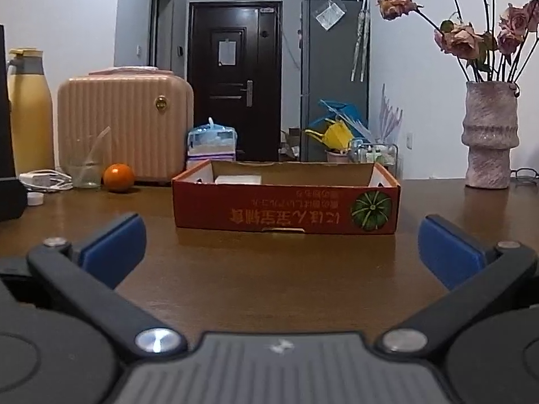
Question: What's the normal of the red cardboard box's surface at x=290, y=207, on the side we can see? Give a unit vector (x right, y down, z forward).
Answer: (-0.11, 0.30, -0.95)

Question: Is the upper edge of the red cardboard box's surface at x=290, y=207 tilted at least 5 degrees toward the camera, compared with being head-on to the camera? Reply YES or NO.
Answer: YES

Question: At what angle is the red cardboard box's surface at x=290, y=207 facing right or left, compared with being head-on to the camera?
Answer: Left by 4 degrees.

